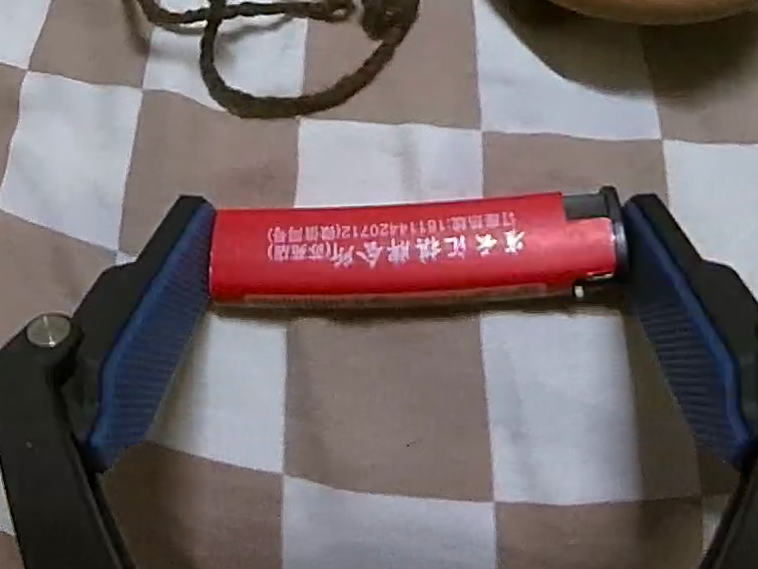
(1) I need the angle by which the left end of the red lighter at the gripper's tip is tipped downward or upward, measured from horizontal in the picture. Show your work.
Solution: Ends: left column 208, row 249; right column 623, row 244
Result: 1 degree down
